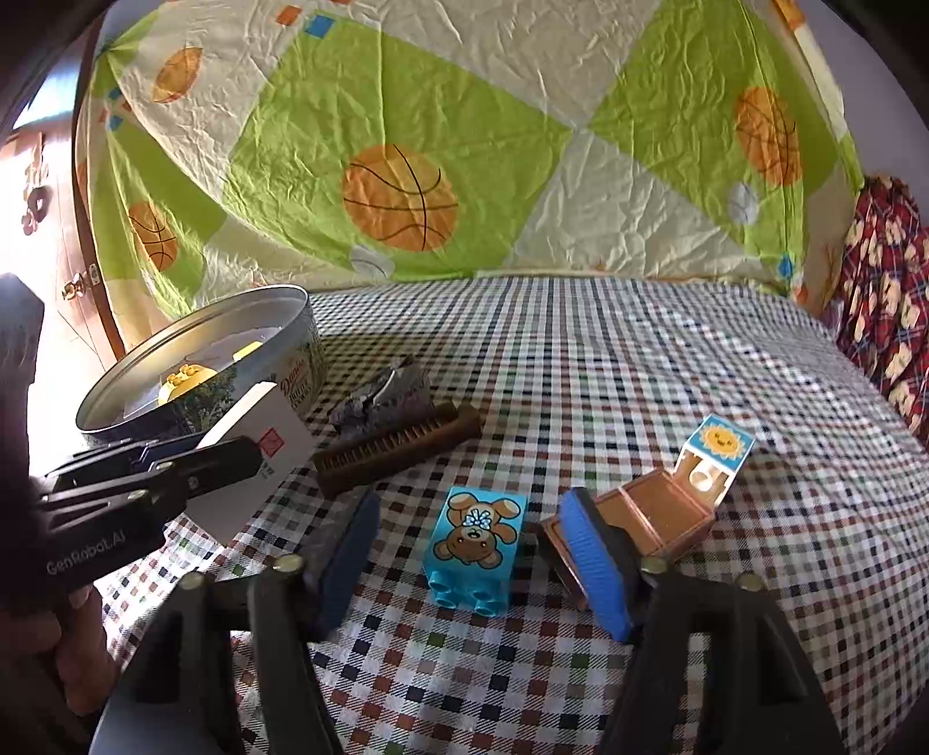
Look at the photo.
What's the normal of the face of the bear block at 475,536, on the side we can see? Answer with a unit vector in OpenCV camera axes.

[-0.08, -0.84, -0.54]

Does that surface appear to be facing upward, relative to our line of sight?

yep

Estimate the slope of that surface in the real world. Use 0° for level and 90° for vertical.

2°

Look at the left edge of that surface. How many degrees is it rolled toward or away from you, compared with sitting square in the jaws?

away from me by 4°

